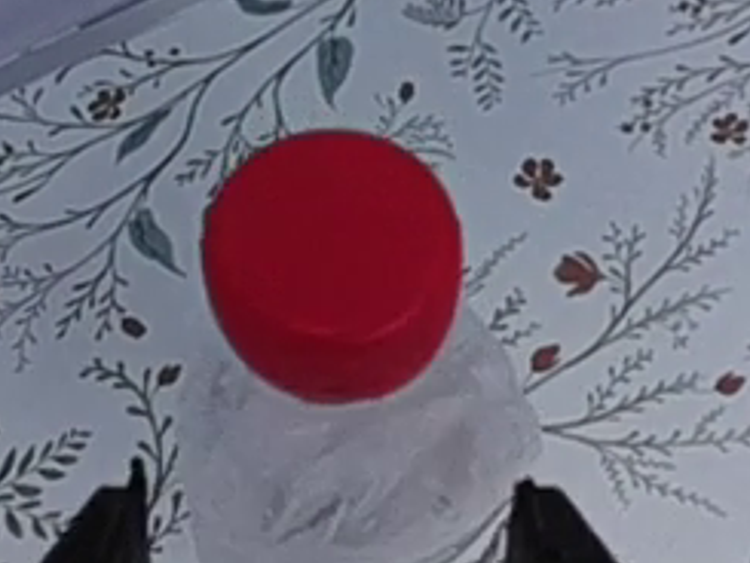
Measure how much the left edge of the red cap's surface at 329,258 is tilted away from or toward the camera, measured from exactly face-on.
6 deg away.

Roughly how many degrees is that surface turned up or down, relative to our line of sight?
16 deg up.

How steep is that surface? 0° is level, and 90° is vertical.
10 deg.

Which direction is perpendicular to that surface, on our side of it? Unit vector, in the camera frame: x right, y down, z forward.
x=-0.05, y=-0.25, z=-0.97

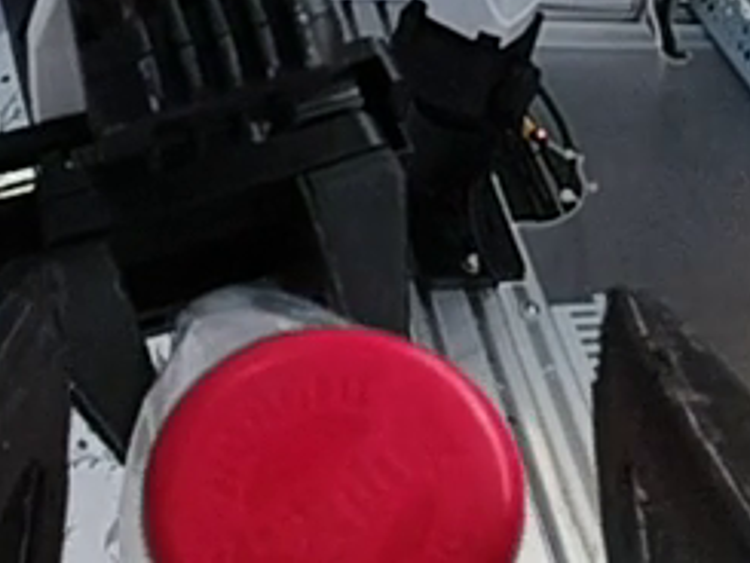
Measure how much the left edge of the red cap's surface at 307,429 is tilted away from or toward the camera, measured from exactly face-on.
4 deg toward.

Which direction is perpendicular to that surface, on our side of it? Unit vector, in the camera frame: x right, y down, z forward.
x=0.12, y=-0.03, z=-0.99

